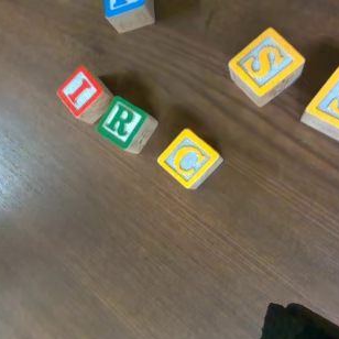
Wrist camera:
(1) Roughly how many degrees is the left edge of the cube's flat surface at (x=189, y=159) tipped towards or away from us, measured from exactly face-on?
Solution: away by 10 degrees
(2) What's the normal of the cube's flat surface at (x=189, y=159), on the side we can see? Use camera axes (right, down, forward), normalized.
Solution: (-0.22, -0.07, -0.97)
